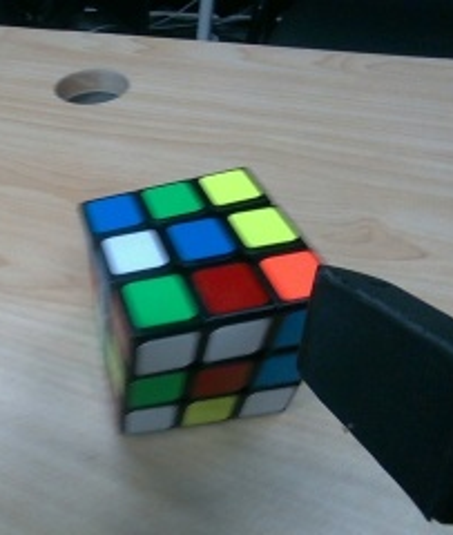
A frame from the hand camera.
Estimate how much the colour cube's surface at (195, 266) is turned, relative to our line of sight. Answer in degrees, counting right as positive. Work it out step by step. Normal (right, down, forward): (0.14, -0.67, -0.73)
Result: 7
